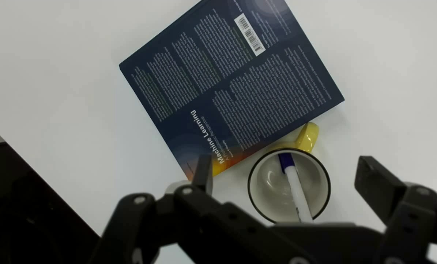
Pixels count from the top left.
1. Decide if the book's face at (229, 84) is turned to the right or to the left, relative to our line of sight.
To the left
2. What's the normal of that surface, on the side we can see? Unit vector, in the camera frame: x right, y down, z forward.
[-0.25, 0.13, -0.96]
